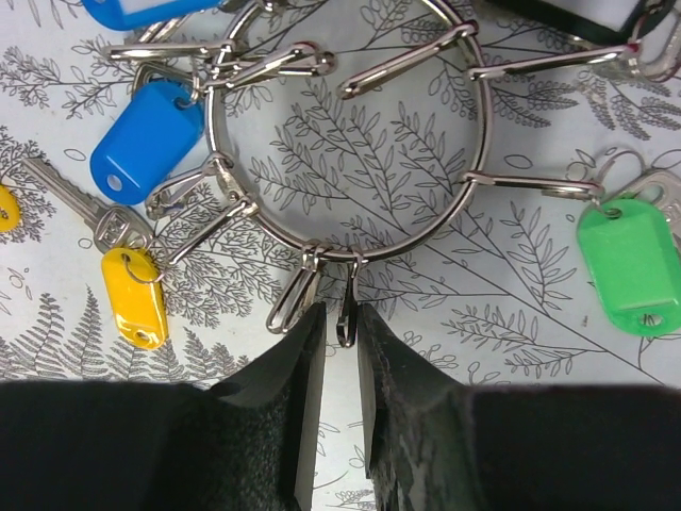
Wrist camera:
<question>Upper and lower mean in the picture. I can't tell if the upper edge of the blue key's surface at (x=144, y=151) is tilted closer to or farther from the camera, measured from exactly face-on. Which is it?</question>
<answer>closer</answer>
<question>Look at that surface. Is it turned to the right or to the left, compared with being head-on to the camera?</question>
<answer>left</answer>
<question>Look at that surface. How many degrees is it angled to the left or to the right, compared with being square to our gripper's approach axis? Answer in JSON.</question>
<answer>{"direction": "left", "degrees": 10}</answer>
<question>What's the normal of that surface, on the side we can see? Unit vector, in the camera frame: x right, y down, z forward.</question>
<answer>[-0.17, 0.44, -0.88]</answer>
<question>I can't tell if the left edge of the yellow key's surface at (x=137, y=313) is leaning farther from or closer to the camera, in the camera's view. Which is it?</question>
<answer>farther</answer>
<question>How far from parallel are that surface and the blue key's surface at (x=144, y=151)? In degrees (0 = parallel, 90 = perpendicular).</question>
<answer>5 degrees</answer>
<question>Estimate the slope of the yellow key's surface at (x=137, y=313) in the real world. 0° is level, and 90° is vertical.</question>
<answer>6 degrees</answer>
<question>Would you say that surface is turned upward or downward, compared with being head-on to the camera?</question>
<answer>down</answer>
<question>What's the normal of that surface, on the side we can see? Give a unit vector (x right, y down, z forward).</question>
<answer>[-0.17, 0.51, -0.84]</answer>
